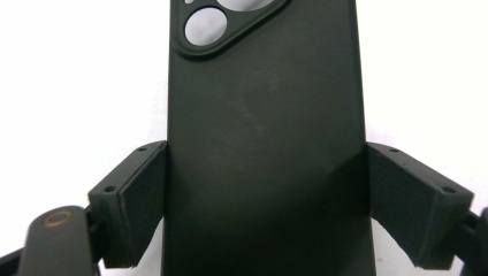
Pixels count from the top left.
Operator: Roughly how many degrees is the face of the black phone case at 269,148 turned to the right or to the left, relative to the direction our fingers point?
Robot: 3 degrees to the left
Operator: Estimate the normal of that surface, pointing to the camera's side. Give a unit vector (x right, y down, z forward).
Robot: (-0.04, -0.12, -0.99)
